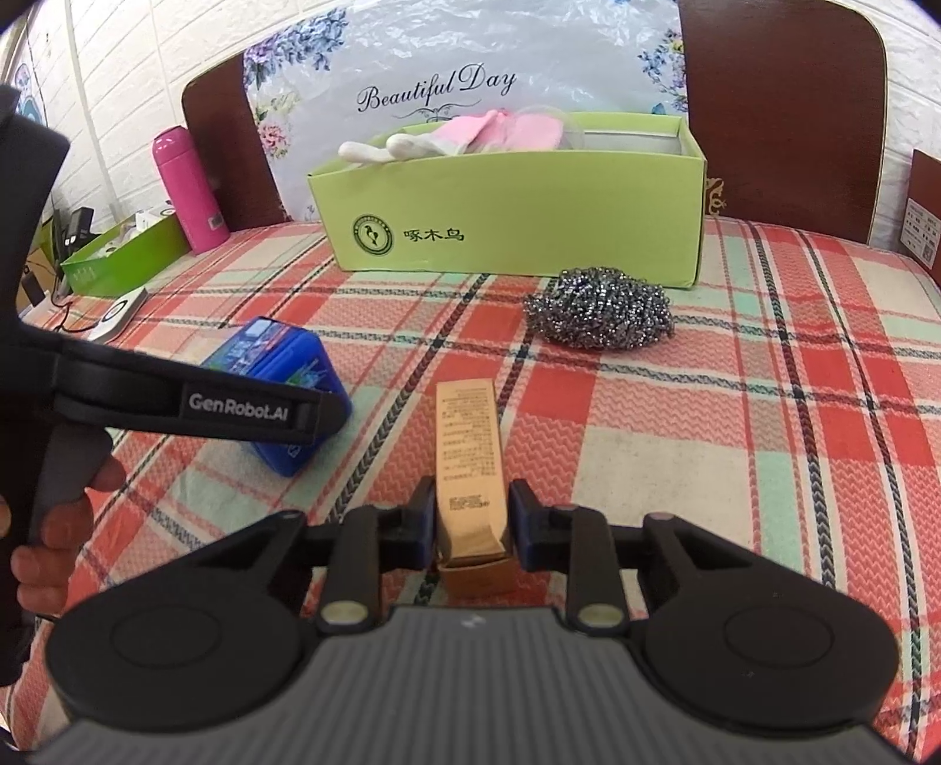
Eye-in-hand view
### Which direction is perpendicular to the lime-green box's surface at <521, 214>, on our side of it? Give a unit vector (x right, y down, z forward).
(-0.34, 0.70, -0.63)

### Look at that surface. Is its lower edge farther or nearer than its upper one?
farther

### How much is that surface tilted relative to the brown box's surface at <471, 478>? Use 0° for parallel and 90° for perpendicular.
86 degrees

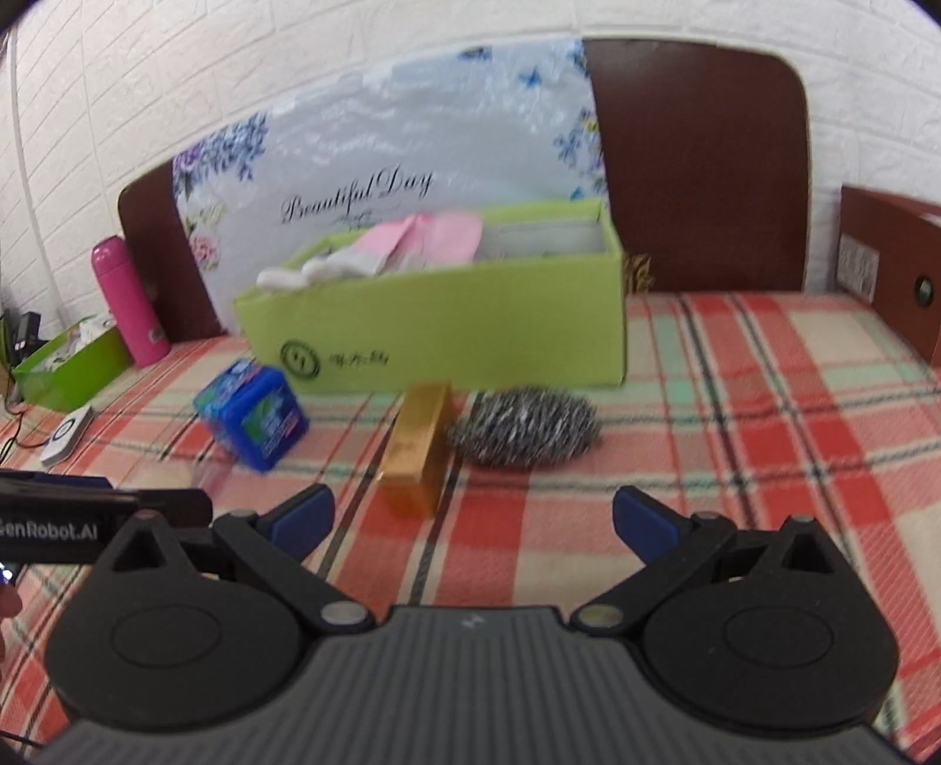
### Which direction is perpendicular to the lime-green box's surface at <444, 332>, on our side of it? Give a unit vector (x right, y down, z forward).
(-0.20, 0.60, -0.77)

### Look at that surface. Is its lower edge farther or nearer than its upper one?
farther

